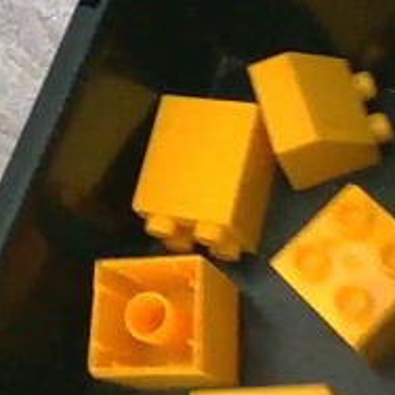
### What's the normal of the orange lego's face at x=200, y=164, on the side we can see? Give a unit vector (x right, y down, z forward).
[-0.30, -0.34, -0.89]

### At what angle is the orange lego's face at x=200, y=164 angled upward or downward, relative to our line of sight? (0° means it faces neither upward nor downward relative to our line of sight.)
23° upward.

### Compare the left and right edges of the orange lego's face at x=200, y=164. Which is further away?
The left edge.

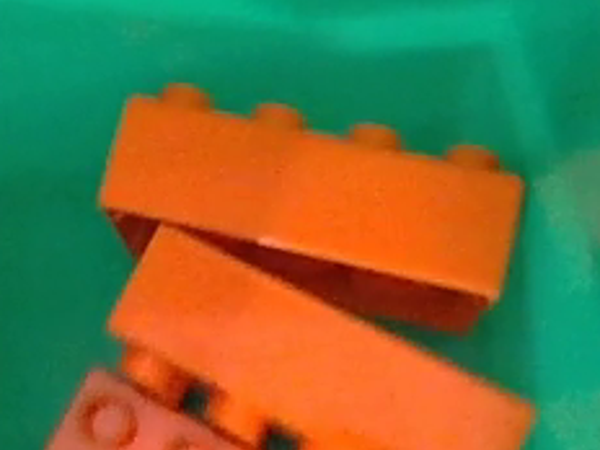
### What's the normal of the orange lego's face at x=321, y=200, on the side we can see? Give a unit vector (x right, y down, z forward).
[0.02, -0.28, -0.96]

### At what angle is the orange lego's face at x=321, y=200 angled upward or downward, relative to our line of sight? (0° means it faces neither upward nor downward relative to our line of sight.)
18° upward.

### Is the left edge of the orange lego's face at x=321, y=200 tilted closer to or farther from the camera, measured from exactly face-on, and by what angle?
2° closer to the camera.

